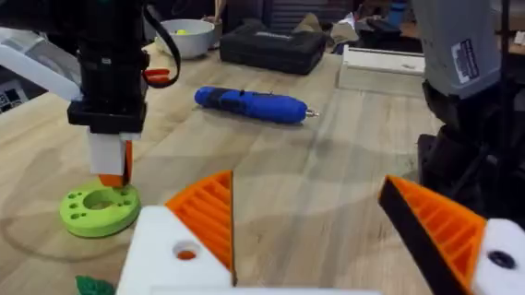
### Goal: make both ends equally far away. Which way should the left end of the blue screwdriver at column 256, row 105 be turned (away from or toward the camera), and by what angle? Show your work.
Ends: left column 195, row 95; right column 318, row 115
Axis, right to left (right, down, forward): [-0.95, -0.20, 0.25]
Result: Turn it toward the camera by 17 degrees

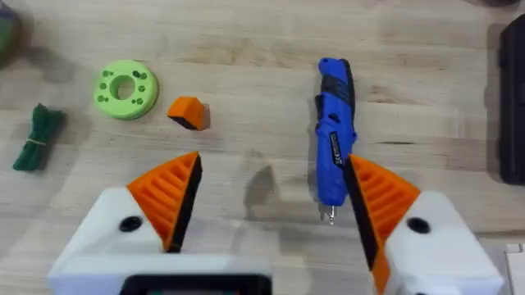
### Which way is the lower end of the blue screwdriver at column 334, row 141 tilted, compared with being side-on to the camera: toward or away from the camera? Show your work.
Ends: lower column 328, row 223; upper column 340, row 58
Axis, upper to lower (right, down, forward): [-0.11, 0.98, -0.17]
Result: Toward the camera

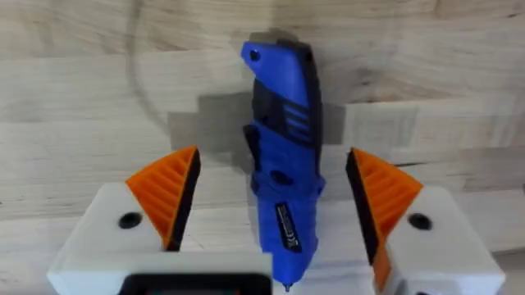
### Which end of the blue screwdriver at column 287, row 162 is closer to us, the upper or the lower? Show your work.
Ends: lower column 287, row 291; upper column 287, row 39
Axis, upper to lower (right, down, forward): [0.03, 0.92, 0.40]
Result: The upper end

